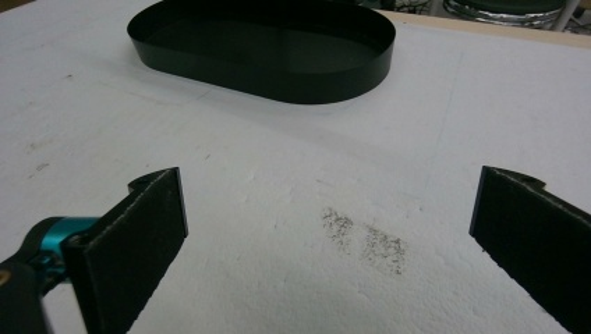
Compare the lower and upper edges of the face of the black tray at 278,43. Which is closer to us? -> the lower edge
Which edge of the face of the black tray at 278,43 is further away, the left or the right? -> the left edge
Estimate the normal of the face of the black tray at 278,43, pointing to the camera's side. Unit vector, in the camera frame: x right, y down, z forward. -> (-0.08, -0.66, -0.75)
